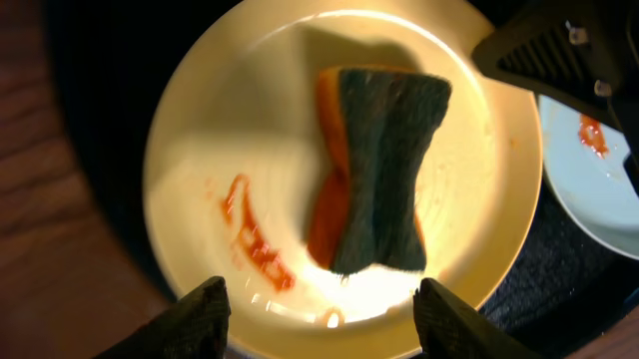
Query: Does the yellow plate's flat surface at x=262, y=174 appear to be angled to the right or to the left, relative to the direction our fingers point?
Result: right
